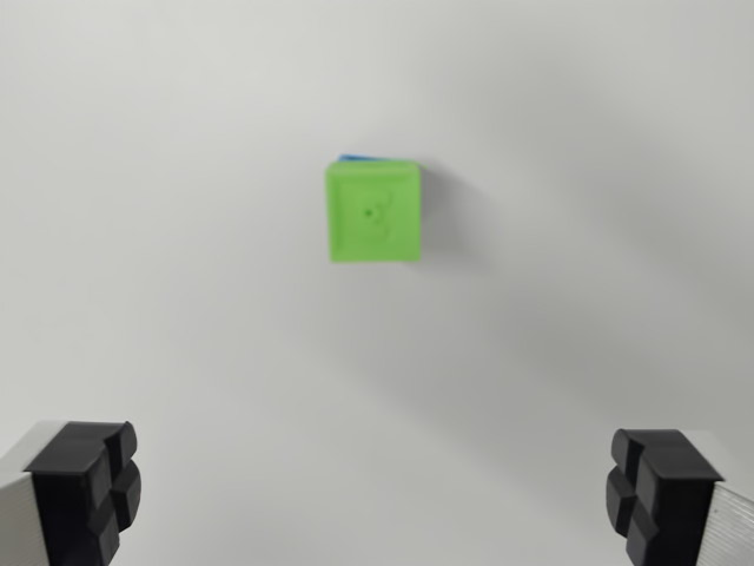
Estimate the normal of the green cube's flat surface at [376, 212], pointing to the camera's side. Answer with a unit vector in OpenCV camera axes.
[0.05, 0.25, -0.97]
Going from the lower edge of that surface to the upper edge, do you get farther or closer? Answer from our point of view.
Closer
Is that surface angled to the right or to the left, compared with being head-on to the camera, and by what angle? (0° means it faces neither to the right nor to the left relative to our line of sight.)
3° right
